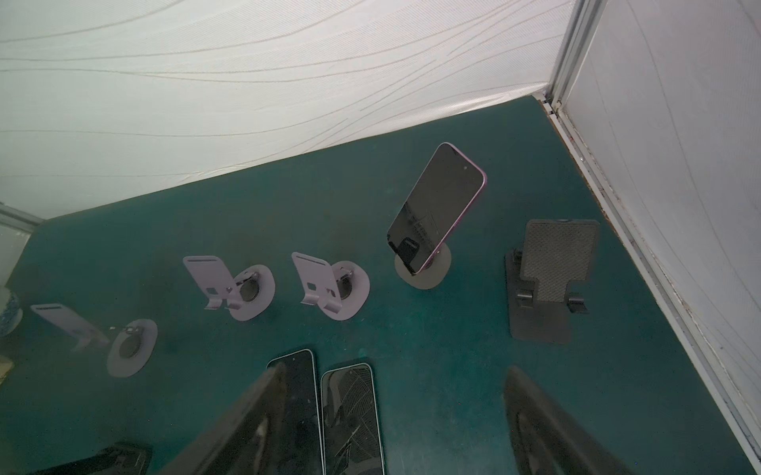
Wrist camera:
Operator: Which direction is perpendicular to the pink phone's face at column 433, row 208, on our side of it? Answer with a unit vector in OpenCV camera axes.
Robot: (-0.70, 0.08, -0.71)
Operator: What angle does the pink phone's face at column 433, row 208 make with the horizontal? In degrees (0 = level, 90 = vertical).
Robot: 42°.
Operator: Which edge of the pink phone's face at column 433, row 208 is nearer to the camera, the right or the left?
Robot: Right.
